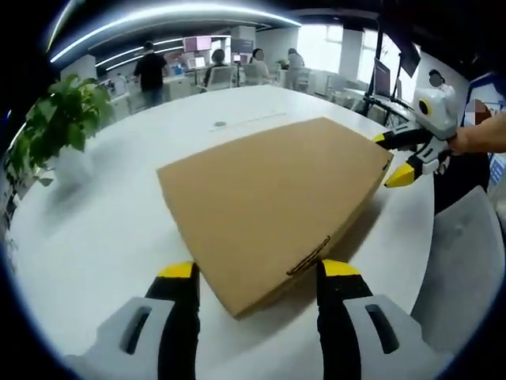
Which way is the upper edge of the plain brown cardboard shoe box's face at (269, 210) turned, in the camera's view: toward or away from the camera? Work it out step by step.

Normal (right, down, forward): (0.03, -0.72, -0.70)
Result: Away.

